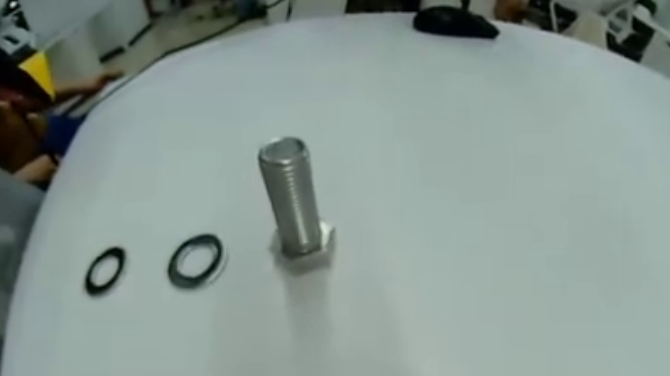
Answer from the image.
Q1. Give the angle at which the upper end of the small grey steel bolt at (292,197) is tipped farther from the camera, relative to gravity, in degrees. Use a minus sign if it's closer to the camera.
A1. 2

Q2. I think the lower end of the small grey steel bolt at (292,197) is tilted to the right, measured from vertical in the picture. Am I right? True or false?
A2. true

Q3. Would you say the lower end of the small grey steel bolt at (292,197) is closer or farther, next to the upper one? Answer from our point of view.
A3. farther

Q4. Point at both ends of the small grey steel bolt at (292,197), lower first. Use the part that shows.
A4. (306,255) and (279,139)

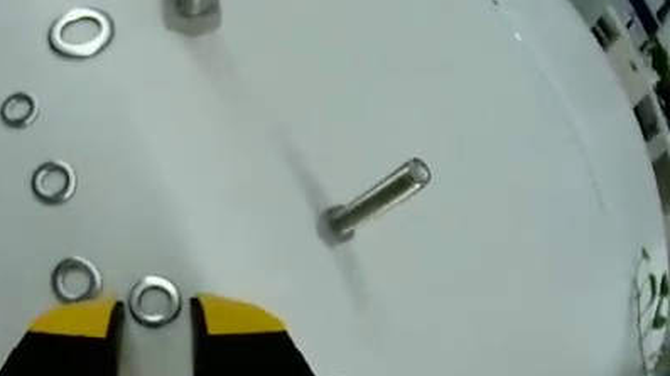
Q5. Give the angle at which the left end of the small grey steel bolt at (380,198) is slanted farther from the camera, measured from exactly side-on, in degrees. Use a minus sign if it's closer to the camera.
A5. 52

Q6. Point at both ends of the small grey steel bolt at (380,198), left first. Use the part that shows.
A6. (330,228) and (427,166)

